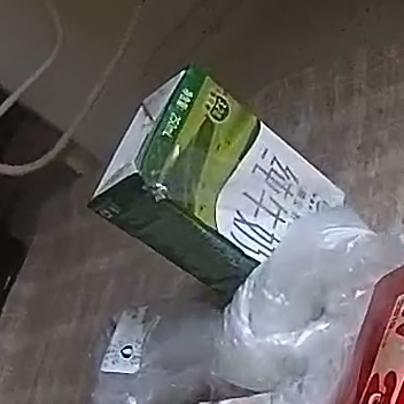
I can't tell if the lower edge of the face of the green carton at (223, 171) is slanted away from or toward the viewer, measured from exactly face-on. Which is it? Toward
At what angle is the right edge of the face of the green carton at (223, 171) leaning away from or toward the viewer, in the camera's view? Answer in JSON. {"direction": "away", "degrees": 42}
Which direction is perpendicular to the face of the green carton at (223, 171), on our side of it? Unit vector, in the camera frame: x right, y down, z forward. x=0.62, y=-0.25, z=-0.75
